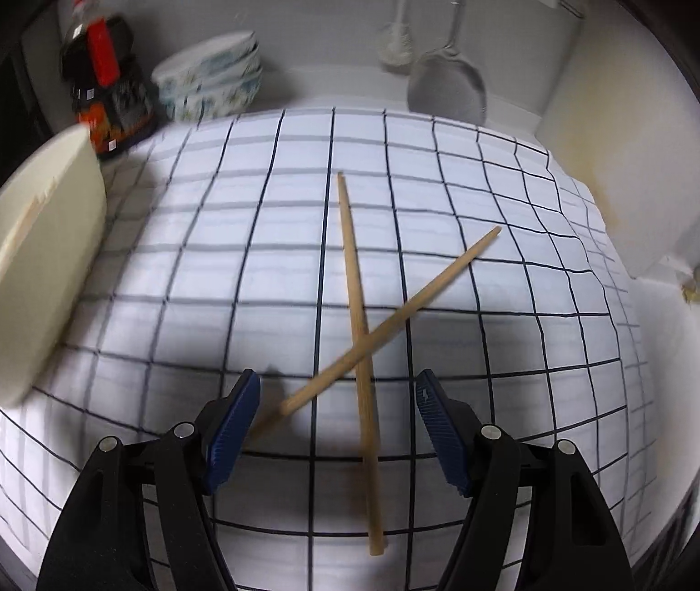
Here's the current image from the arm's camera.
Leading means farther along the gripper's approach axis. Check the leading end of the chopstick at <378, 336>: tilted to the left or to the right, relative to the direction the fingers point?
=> Right.
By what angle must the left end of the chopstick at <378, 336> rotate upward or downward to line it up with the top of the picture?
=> Turn it 40 deg up.
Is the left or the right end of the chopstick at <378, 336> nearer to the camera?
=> Left.
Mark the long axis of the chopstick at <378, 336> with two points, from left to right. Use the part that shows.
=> <248, 436> and <500, 227>
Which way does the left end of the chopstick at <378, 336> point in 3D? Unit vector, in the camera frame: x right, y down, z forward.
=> x=-0.75, y=0.54, z=-0.38
